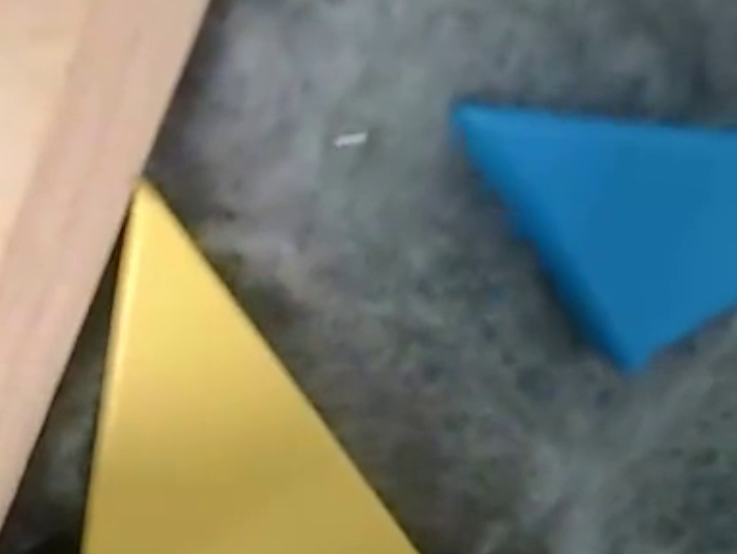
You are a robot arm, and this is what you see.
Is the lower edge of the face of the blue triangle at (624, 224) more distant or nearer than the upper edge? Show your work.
Normal (right, down, forward): (0.23, 0.26, -0.94)
Result: More distant.
